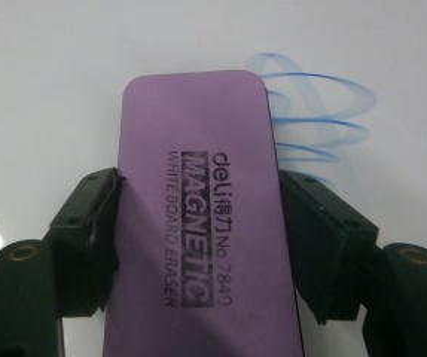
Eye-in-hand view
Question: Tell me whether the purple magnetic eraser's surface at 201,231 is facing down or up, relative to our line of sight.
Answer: up

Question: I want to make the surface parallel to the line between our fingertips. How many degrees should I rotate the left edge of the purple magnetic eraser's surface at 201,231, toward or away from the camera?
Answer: turn it 6 degrees toward the camera

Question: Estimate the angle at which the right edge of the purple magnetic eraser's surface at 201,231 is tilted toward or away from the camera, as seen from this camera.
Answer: 1 degree away

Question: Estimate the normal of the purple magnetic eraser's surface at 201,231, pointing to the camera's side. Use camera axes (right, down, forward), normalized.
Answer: x=0.04, y=-0.34, z=-0.94

